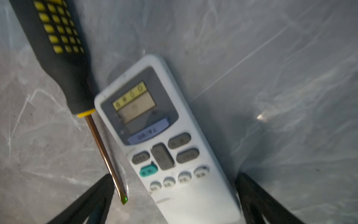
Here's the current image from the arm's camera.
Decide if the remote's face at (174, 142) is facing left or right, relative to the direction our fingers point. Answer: left
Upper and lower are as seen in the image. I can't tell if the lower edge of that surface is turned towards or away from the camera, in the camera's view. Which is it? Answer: away
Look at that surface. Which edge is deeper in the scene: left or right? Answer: left
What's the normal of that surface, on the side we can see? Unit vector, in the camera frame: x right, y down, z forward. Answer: x=-0.21, y=0.29, z=-0.93
